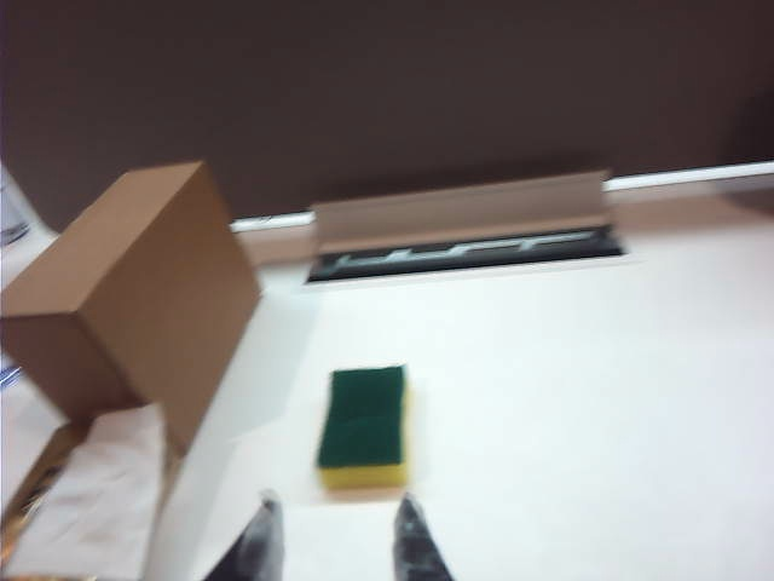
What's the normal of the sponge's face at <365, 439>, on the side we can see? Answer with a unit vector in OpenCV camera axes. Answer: x=-0.17, y=-0.78, z=-0.60
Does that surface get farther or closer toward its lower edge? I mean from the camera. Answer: Closer
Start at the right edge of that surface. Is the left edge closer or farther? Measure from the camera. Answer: Farther
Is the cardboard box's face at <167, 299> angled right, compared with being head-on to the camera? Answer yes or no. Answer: Yes
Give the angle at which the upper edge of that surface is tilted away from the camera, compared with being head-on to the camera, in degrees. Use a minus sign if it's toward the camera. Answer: 9
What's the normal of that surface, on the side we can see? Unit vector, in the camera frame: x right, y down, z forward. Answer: x=0.97, y=-0.10, z=-0.23
